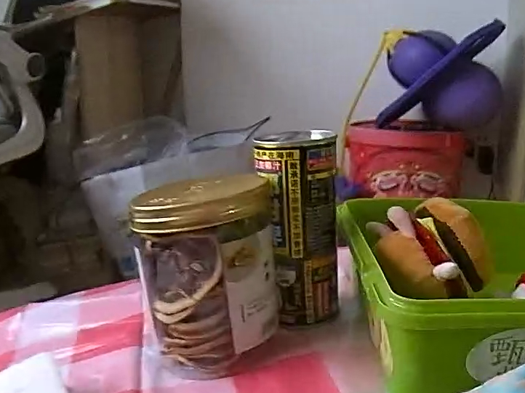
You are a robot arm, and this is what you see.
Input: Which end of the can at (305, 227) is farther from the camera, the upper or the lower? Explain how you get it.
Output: Ends: upper (296, 131); lower (315, 324)
Axis, lower to upper (right, down, forward): [-0.13, -0.97, -0.20]
Result: lower
